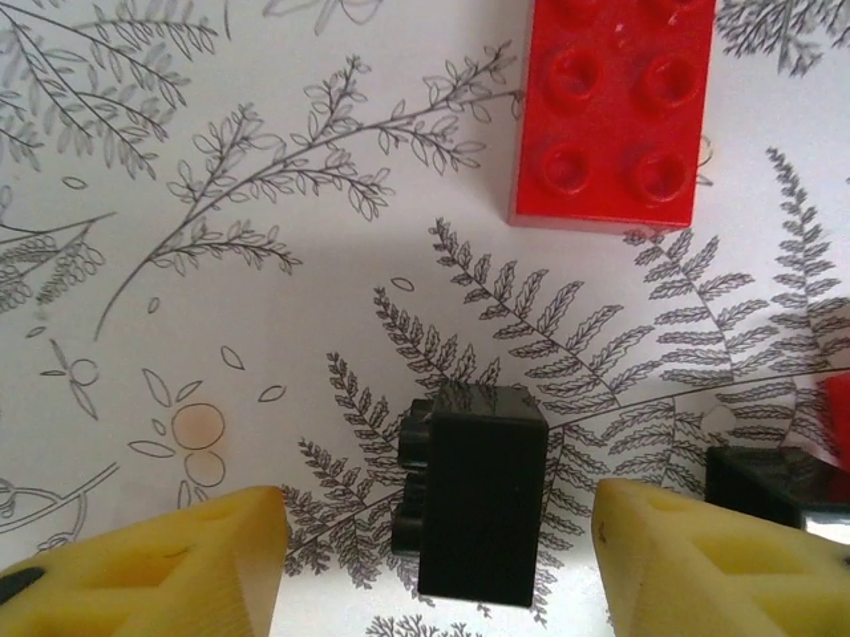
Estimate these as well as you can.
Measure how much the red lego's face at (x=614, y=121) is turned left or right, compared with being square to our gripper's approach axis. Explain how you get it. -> Normal (right, down, forward): x=-0.10, y=0.05, z=-0.99
Fingers: x=0.01, y=-0.43, z=0.90
Result: left by 5°
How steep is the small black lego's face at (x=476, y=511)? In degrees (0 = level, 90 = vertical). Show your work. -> Normal (right, down, forward): x=-0.08, y=0.05, z=-1.00
Up: x=-0.08, y=0.05, z=-1.00
Result: 0°
